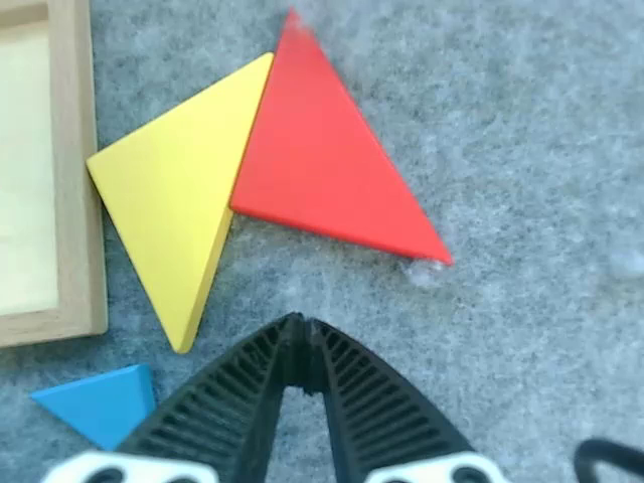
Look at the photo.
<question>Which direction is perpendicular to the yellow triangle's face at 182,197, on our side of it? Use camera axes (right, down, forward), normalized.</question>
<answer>[-0.11, -0.15, -0.98]</answer>
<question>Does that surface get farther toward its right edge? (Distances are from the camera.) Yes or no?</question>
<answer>No.</answer>
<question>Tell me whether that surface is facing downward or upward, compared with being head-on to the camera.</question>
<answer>Up.</answer>
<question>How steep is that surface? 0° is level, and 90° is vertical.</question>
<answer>0°.</answer>
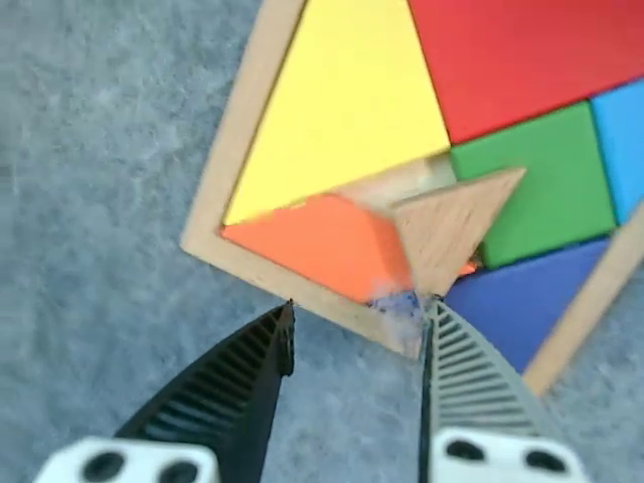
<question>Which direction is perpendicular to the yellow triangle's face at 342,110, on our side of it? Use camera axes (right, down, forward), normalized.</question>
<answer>[-0.17, 0.30, -0.94]</answer>
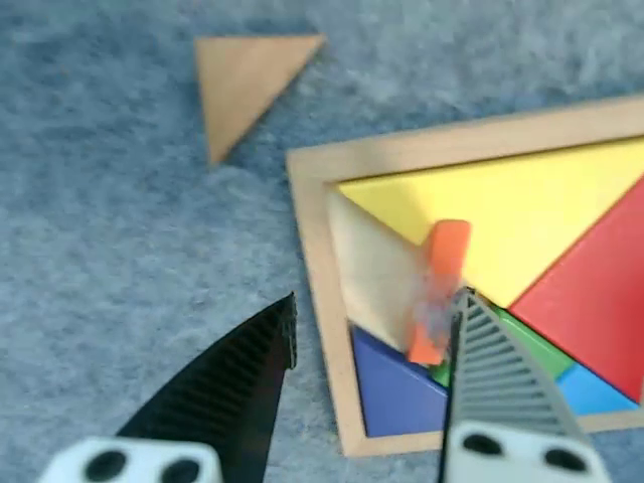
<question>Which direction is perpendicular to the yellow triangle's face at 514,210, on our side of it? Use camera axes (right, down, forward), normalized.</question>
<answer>[-0.04, 0.37, -0.93]</answer>
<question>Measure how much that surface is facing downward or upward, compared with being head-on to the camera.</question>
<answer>19° down.</answer>
